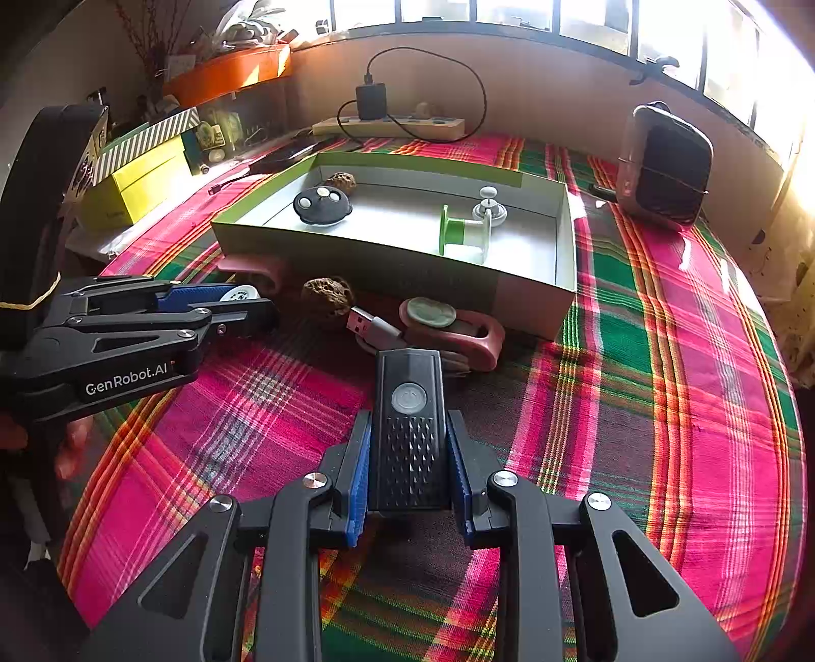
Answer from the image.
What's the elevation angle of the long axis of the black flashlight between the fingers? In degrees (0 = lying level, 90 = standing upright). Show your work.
Ends: lower (407, 515); upper (414, 349)
Axis, upper to lower (right, down, forward): (-0.04, 0.76, -0.65)
Up: (-0.03, -0.65, -0.76)
Result: 0 deg
